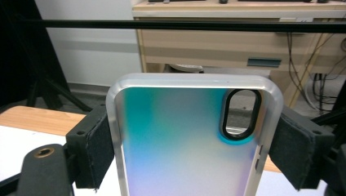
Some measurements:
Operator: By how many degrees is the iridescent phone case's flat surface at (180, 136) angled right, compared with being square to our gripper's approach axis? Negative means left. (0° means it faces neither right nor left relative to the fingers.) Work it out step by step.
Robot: Normal (right, down, forward): x=0.04, y=0.41, z=-0.91
Fingers: x=-0.01, y=-0.31, z=0.95
Result: 2
